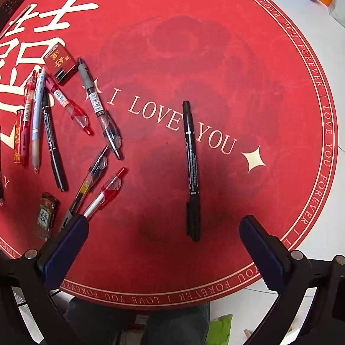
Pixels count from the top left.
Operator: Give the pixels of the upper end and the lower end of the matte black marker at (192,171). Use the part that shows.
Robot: (187,100) and (194,242)
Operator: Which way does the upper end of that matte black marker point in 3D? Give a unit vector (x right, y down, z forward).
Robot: [-0.06, -0.99, -0.10]
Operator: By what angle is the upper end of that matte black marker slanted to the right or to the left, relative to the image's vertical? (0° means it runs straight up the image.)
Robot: To the left by 3°
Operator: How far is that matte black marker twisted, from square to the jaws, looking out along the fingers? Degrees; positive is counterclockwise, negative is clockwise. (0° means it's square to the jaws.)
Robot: 4
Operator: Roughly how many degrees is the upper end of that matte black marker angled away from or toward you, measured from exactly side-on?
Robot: Toward me by 7°
